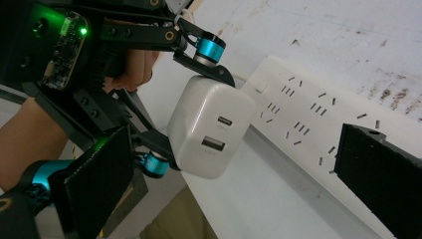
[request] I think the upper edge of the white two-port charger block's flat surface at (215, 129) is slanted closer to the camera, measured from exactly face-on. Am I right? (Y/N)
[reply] Y
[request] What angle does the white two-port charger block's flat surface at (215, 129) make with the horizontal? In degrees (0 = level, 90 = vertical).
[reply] 69°
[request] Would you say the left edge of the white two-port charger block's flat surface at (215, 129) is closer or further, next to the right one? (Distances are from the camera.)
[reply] Closer
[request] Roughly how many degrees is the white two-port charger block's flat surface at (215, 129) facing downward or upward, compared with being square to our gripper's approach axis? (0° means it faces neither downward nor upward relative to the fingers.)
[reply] Downward by 1°
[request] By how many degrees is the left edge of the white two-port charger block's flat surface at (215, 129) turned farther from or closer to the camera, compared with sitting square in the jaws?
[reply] Closer to the camera by 16°
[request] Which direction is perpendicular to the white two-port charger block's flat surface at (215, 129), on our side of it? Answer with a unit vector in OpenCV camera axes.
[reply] [0.28, 0.32, -0.91]
